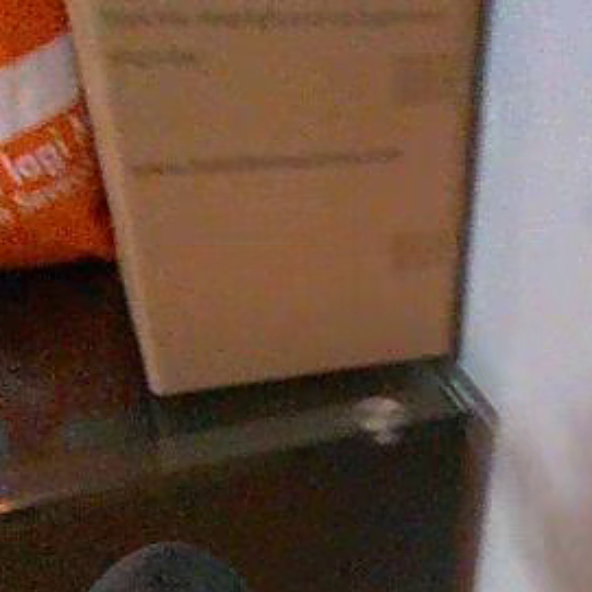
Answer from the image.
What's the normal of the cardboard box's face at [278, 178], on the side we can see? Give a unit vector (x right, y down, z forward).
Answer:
(0.28, 0.45, -0.85)
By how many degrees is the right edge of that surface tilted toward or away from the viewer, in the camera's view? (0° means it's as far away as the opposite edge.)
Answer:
16° away
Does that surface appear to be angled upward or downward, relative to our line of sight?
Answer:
Down
